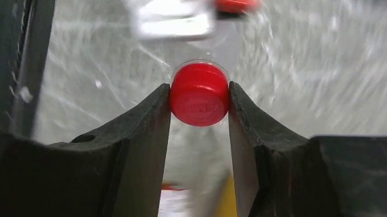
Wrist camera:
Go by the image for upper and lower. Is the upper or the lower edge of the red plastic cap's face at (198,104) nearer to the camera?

upper

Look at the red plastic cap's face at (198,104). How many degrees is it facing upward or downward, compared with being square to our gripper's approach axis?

17° up

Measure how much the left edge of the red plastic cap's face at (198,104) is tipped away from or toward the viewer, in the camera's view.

2° toward

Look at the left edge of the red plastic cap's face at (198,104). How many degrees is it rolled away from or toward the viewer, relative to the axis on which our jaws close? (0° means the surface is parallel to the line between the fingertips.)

3° toward

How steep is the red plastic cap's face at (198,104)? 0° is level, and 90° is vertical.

22°

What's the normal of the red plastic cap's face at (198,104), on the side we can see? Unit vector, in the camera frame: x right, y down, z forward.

[0.00, 0.70, -0.71]

